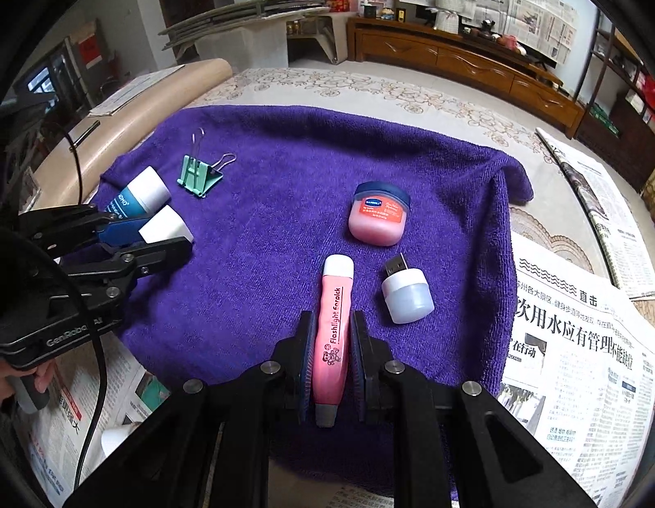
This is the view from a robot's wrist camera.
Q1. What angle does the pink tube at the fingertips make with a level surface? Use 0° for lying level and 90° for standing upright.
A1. 1 degree

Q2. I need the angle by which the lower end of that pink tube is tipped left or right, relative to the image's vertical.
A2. Left by 6 degrees

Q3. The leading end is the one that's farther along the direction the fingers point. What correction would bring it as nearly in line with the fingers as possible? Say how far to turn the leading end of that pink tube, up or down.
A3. Turn it down by 44 degrees

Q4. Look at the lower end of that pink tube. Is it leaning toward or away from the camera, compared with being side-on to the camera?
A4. Toward

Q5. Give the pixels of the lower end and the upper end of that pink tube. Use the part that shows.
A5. (322, 427) and (340, 254)

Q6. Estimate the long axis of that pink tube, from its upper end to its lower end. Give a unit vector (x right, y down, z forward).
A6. (-0.11, 0.85, -0.52)

